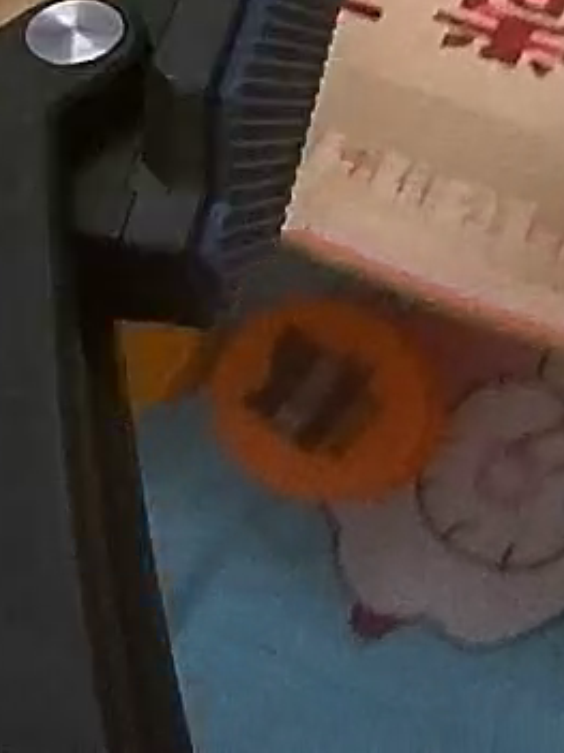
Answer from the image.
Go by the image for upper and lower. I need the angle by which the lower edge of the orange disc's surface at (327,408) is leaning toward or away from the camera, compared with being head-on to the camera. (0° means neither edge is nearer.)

1 deg away from the camera.

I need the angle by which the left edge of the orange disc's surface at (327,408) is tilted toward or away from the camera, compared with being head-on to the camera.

14 deg away from the camera.

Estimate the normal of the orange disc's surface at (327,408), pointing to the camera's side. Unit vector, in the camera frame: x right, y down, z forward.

(-0.28, -0.01, -0.96)

